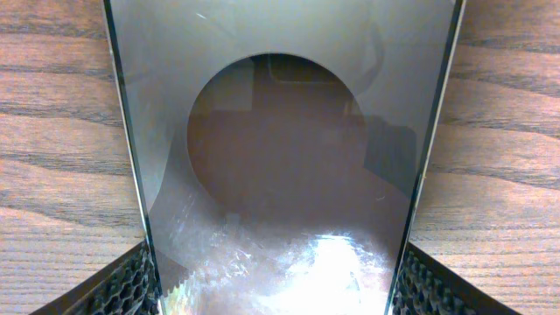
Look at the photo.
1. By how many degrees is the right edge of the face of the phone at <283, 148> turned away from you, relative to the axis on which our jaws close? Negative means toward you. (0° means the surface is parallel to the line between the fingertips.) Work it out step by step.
Normal (right, down, forward): (-0.01, 0.33, -0.94)
Line between the fingertips: (1.00, 0.01, -0.01)
Result: 0
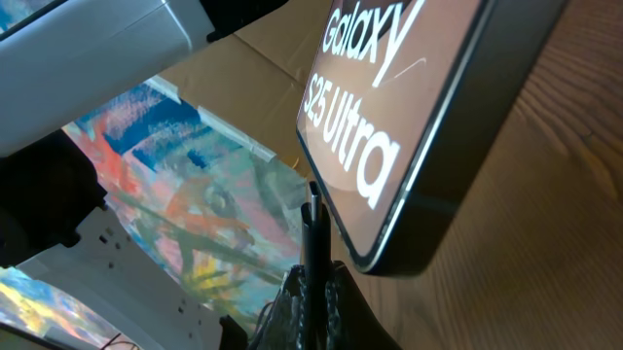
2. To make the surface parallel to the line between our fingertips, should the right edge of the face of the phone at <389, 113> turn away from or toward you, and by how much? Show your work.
Normal (right, down, forward): (-0.94, -0.24, -0.26)
Line between the fingertips: (1.00, 0.01, 0.00)
Result: Turn it away from me by 70 degrees
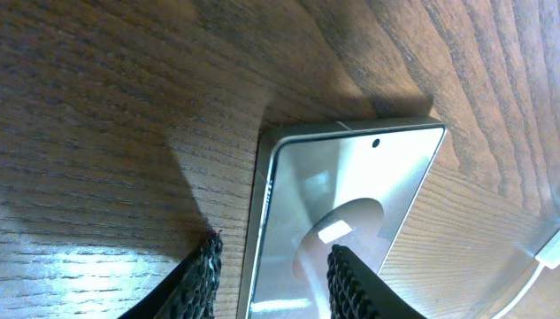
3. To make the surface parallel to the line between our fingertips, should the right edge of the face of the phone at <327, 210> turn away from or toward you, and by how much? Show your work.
Normal (right, down, forward): (0.44, 0.51, -0.74)
Line between the fingertips: (1.00, 0.01, 0.00)
Result: Turn it toward me by 26 degrees
